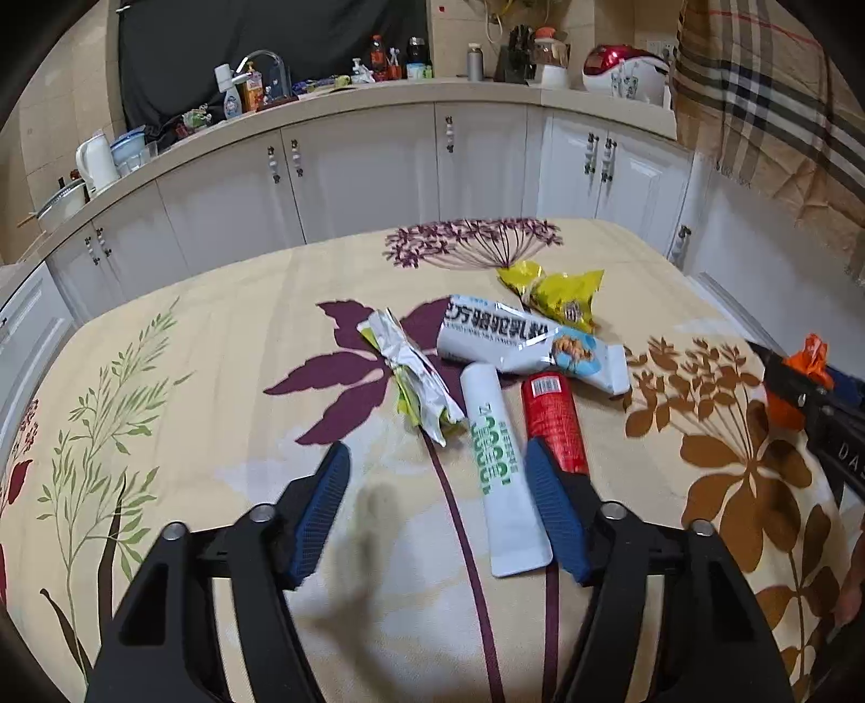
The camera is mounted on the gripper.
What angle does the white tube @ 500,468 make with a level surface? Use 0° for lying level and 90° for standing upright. 2 degrees
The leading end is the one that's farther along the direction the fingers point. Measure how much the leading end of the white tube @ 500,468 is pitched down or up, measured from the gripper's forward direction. Up by 33 degrees
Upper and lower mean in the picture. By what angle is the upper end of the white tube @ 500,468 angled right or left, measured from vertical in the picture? Left by 13 degrees
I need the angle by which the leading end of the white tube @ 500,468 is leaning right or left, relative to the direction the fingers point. Left by 8 degrees
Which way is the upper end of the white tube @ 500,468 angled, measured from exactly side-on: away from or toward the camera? Away
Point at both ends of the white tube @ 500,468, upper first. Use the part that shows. 474,363 and 523,572
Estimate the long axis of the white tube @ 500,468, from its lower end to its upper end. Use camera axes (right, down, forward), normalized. x=-0.12, y=-0.72, z=0.68
